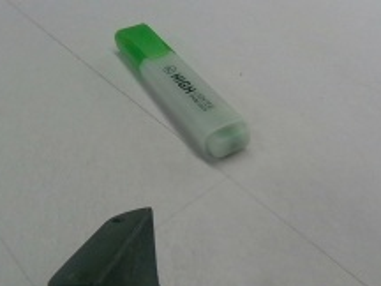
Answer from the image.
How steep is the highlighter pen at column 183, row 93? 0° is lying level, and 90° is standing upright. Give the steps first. Ends: lower column 237, row 152; upper column 123, row 26
Axis, upper to lower (right, down, forward): x=0.47, y=0.57, z=-0.67
Up: x=-0.08, y=-0.72, z=-0.69
Result: 1 degree
